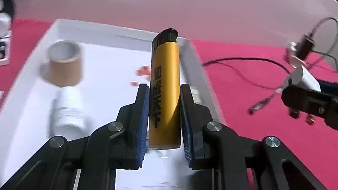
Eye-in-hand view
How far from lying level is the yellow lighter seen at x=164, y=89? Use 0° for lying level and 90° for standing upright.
22 degrees
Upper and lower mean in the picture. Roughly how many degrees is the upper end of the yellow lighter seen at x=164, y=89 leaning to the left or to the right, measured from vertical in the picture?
0 degrees
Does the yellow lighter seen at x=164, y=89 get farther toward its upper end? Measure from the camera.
Yes
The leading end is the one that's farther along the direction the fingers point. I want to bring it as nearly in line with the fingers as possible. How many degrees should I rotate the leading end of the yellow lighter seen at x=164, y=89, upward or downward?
Turn it 40 degrees down
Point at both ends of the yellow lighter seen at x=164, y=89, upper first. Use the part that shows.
x=164, y=28 and x=165, y=149
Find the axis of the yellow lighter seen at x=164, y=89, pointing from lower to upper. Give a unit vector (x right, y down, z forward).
x=-0.02, y=-0.94, z=0.34
